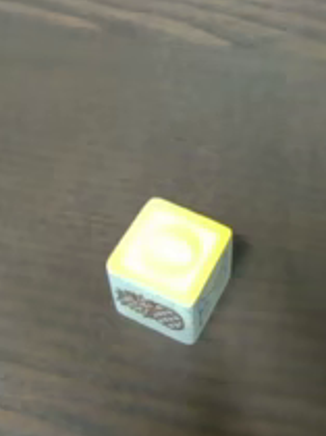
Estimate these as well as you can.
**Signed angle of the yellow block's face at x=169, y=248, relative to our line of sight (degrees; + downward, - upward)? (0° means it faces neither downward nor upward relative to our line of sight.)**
-28

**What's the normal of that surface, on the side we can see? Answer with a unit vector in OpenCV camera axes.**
x=-0.11, y=-0.51, z=-0.85

